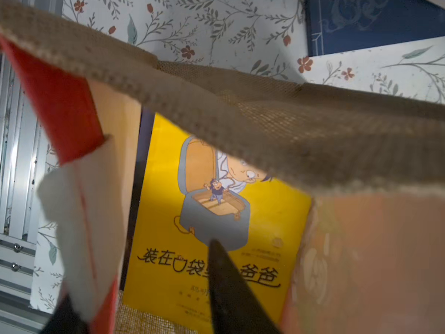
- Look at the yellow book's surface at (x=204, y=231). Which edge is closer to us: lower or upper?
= Upper.
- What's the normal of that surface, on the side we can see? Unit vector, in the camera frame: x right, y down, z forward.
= x=0.10, y=0.30, z=-0.95
